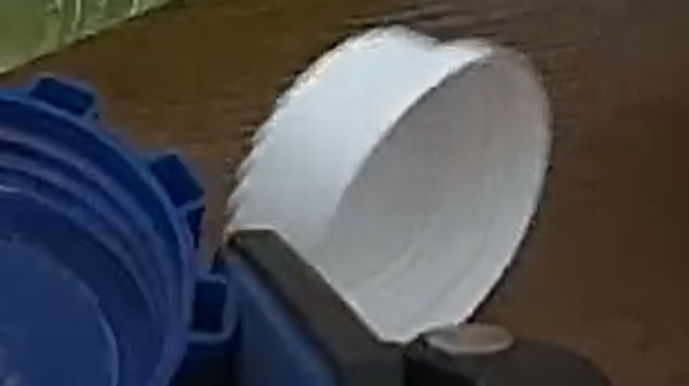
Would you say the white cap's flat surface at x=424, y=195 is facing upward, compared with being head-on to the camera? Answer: no
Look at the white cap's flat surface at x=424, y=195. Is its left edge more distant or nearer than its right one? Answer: nearer
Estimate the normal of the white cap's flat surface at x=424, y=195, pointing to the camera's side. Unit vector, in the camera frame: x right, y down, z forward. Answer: x=0.68, y=0.44, z=-0.58
